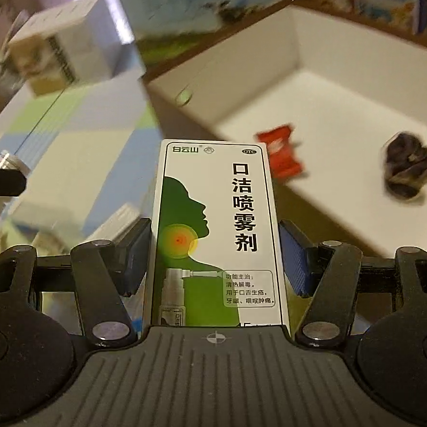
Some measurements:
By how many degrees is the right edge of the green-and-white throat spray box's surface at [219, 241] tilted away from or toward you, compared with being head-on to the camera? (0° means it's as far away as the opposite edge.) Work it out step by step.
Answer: Normal (right, down, forward): x=0.00, y=-0.54, z=-0.84
Result: away from me by 1°
